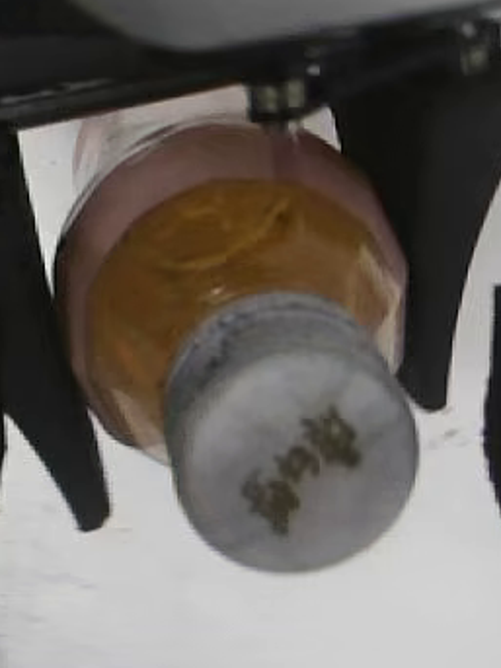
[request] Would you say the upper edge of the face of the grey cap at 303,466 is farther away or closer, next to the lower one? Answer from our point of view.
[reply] Closer.
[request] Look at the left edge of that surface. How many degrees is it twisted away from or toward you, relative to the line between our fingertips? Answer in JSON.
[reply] {"direction": "toward", "degrees": 8}
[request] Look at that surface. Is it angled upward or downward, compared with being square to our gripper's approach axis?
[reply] Up.
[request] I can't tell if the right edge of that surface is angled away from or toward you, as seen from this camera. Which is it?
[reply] Away.
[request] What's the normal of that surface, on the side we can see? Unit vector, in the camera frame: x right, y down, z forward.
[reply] [0.15, 0.31, -0.94]
